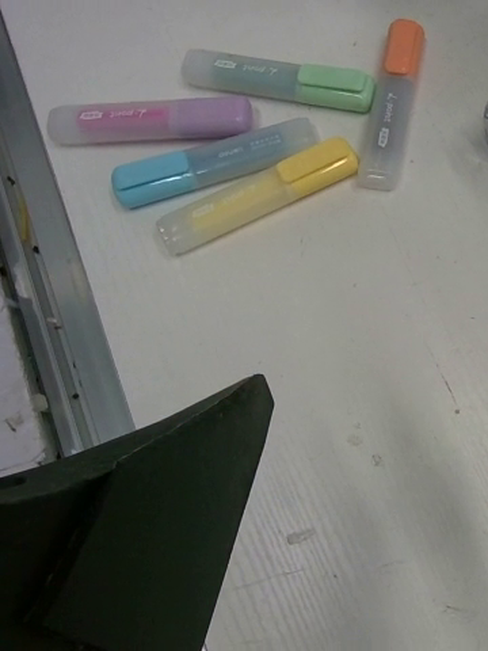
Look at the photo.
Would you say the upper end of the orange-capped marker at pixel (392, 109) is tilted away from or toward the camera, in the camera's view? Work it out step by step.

Ends: upper (410, 20); lower (375, 189)
Axis, lower to upper (right, down, forward): [0.22, -0.96, 0.17]
Result: Away from the camera.

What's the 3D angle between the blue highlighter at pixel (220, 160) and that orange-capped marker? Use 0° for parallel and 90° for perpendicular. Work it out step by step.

Ends: right (316, 131); left (114, 192)
Axis, left to right (right, down, forward): [0.93, -0.35, -0.14]
Other ends: upper (410, 20); lower (375, 189)
Other axis, lower to upper: [0.22, -0.96, 0.17]
Result: 59 degrees.

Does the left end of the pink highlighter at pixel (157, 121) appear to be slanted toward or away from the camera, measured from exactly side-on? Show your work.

Ends: left (46, 126); right (253, 116)
Axis, right to left (right, down, forward): [-0.94, 0.05, 0.33]
Result: Away from the camera.

